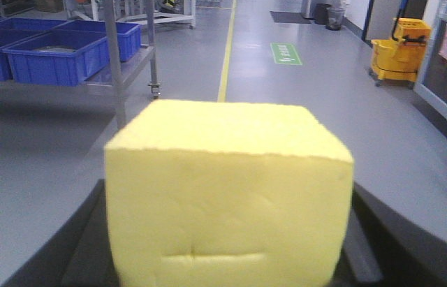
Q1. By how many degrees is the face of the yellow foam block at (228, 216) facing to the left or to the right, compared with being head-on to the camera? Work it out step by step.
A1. Normal (right, down, forward): (0.02, 0.36, -0.93)
Result: right by 2°

